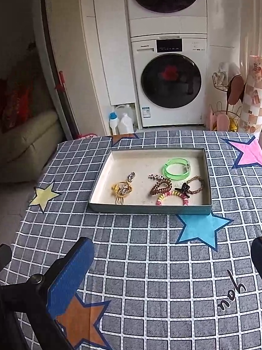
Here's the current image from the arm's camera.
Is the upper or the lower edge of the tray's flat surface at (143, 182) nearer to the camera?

The lower edge.

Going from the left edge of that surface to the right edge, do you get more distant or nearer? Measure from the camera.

Nearer.

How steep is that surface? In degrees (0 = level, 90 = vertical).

0 deg.

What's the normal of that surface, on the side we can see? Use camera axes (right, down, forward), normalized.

(-0.20, -0.71, -0.67)

